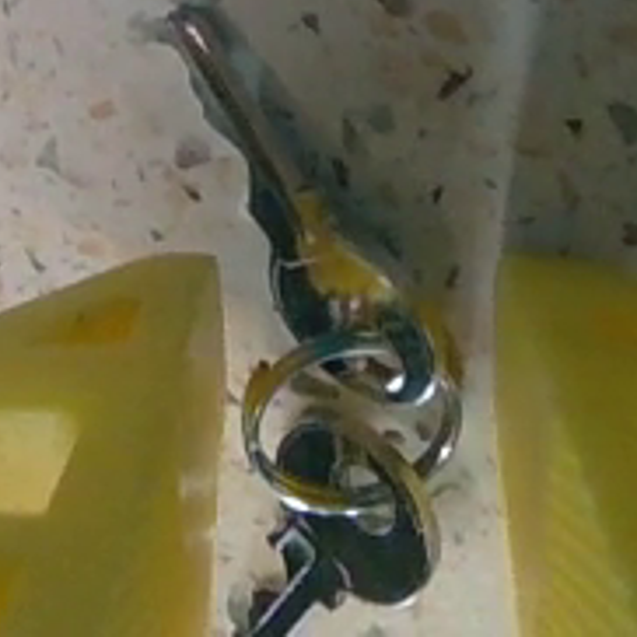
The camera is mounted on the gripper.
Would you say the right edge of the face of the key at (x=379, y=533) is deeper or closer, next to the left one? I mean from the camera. Closer
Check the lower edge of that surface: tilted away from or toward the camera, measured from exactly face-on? Away
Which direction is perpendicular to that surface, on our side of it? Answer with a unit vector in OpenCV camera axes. x=-0.38, y=0.57, z=-0.73
